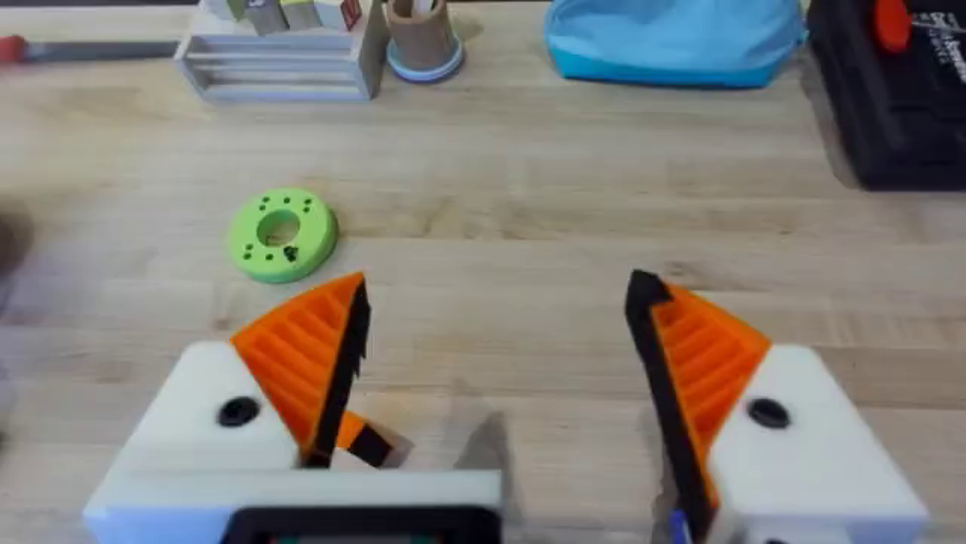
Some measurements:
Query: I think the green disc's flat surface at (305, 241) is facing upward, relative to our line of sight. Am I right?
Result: Yes.
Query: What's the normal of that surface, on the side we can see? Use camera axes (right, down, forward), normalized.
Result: (-0.06, -0.44, -0.90)
